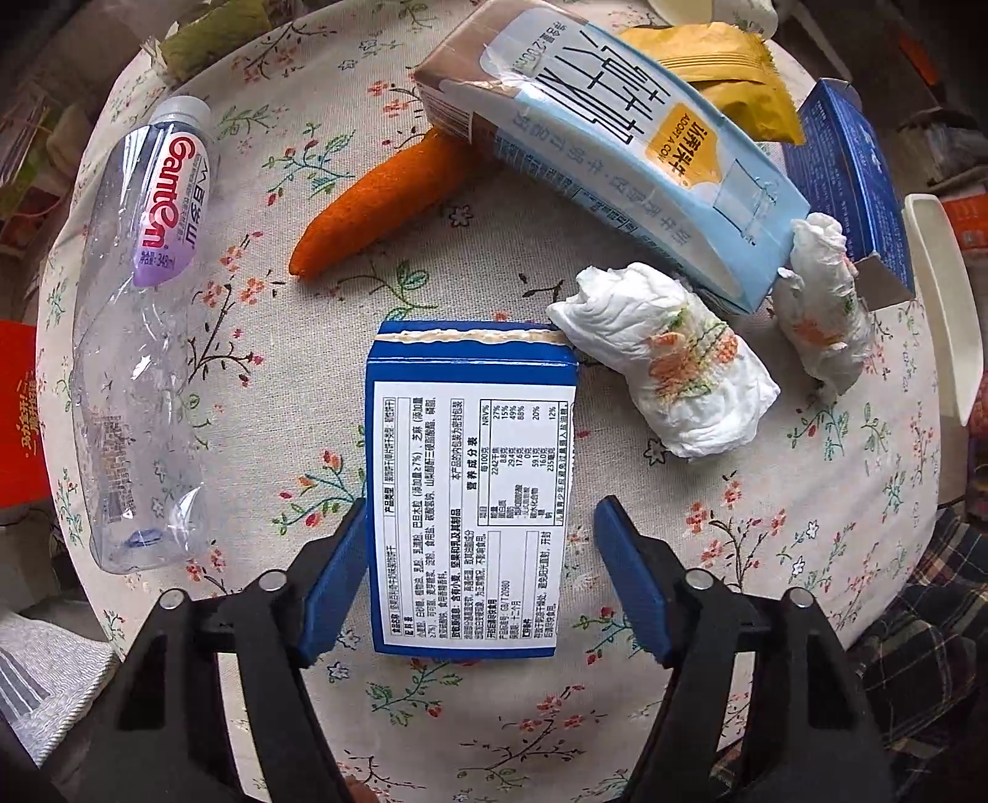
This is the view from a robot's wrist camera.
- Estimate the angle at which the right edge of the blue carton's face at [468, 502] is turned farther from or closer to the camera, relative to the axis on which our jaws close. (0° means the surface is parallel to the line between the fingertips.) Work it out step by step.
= Normal (right, down, forward): x=0.07, y=-0.02, z=-1.00
Line between the fingertips: x=1.00, y=0.01, z=0.03
Result: farther from the camera by 2°
